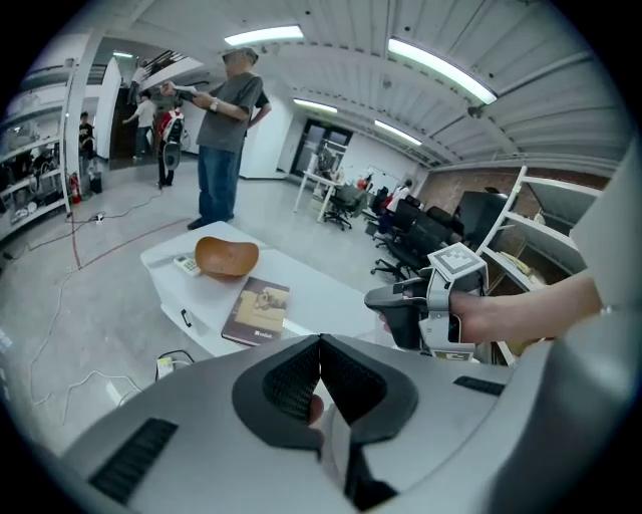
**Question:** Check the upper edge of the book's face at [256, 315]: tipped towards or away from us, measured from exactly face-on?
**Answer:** Away

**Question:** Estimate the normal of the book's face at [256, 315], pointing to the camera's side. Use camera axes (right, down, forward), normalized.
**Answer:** [0.36, -0.77, -0.53]

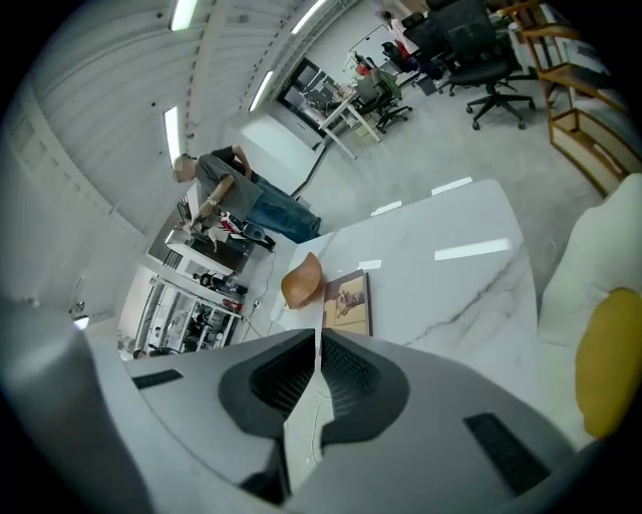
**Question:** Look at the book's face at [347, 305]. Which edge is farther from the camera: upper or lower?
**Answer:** Upper

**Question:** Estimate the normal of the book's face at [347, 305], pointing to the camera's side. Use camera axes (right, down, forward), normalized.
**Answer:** [-0.73, -0.44, -0.52]

